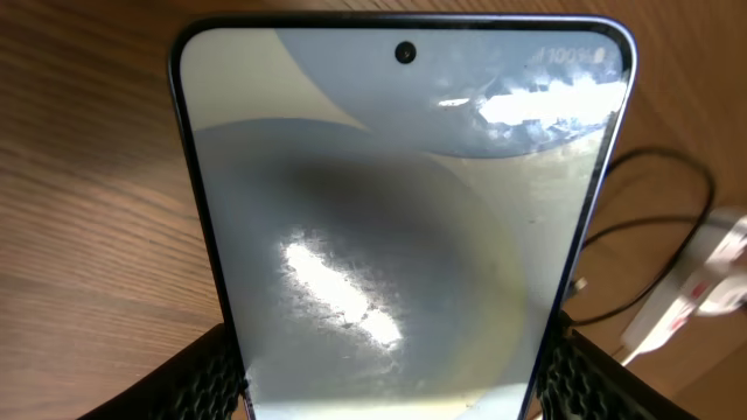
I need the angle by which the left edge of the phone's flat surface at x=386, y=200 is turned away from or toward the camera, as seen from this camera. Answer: 2 degrees toward.
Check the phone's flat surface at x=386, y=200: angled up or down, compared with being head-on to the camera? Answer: Down.
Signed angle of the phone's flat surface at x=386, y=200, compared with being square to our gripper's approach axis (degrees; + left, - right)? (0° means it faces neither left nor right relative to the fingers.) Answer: 0
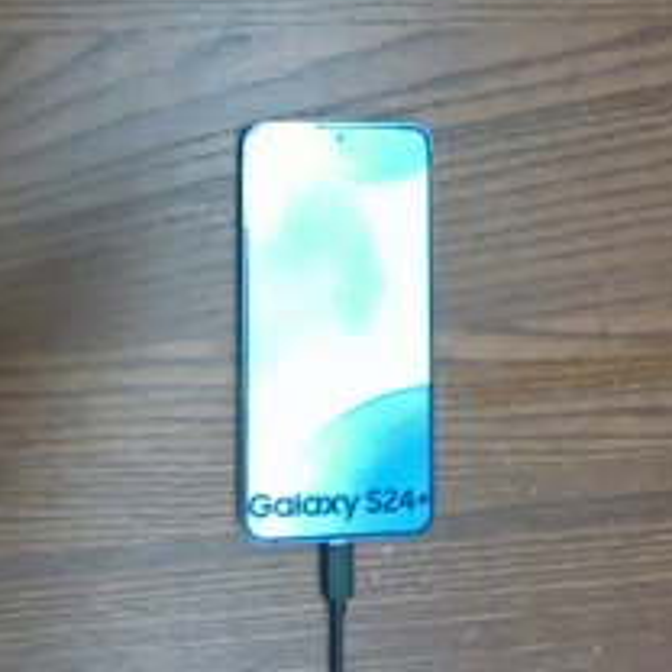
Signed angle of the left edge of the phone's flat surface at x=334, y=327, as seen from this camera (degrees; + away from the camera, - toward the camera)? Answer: -15
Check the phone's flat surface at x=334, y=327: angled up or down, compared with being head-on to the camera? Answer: Down.
